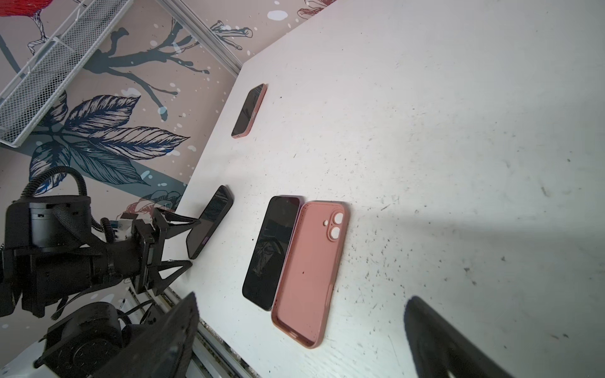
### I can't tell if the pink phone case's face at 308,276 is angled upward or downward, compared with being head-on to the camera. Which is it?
Up

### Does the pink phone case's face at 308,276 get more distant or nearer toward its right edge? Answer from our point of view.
Nearer

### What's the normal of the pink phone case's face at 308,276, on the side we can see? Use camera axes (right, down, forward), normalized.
(-0.61, -0.41, -0.68)

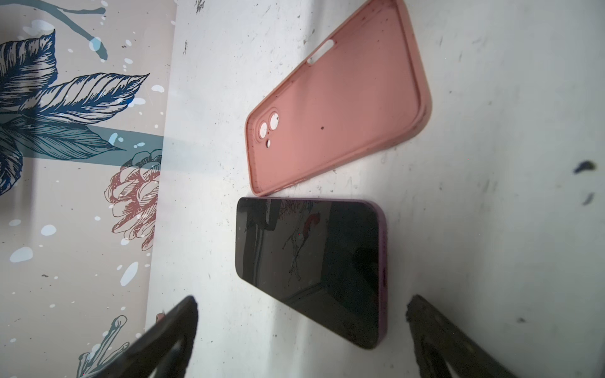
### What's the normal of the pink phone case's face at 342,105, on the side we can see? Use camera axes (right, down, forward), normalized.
(-0.74, -0.05, -0.67)

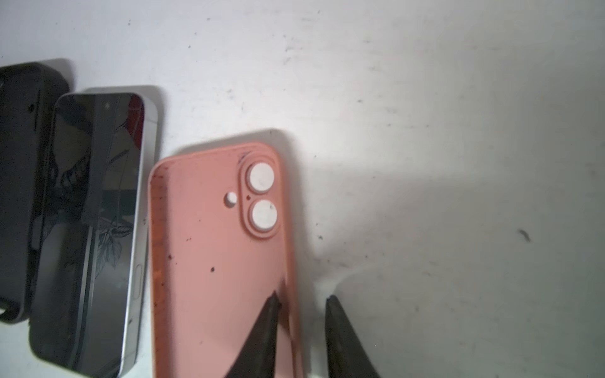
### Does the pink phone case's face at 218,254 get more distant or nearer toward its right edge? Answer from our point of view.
Nearer

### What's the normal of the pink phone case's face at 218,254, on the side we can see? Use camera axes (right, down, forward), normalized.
(-0.22, -0.05, -0.97)

